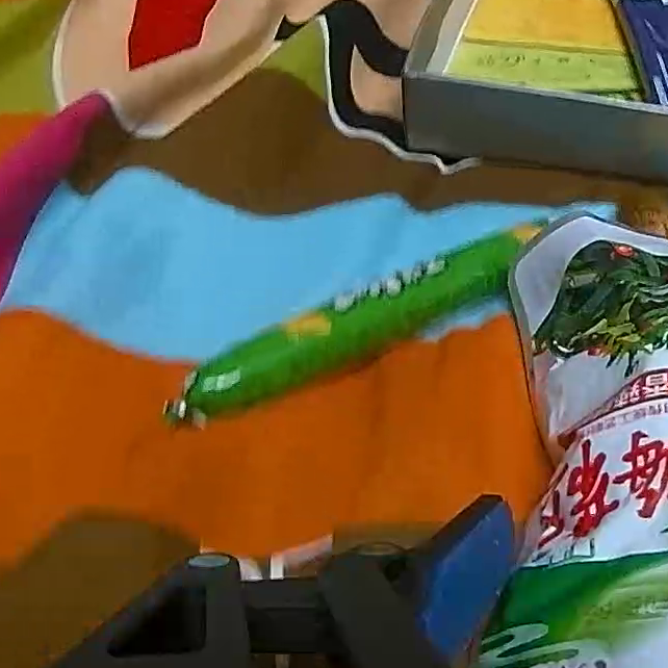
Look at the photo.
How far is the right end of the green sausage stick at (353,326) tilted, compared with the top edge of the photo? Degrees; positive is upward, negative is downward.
25
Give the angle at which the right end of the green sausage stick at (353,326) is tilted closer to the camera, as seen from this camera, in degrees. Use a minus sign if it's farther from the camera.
-25
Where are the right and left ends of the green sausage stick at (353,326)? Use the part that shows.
(548,239) and (164,419)
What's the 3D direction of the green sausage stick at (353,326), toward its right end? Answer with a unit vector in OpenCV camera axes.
[0.85, -0.38, 0.37]
